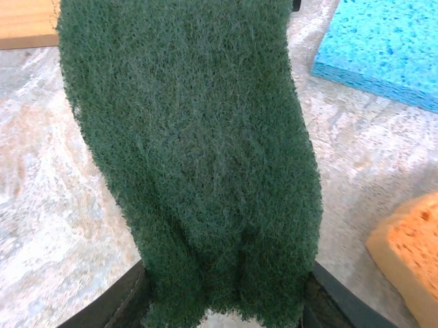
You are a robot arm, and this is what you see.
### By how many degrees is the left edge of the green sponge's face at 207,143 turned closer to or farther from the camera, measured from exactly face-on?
7 degrees farther

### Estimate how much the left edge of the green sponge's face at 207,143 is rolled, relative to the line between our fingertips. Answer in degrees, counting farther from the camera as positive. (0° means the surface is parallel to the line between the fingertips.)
2

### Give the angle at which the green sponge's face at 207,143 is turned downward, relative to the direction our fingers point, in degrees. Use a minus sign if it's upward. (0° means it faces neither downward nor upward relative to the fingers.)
-19

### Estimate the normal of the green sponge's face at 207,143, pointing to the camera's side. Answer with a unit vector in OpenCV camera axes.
[-0.07, 0.12, -0.99]

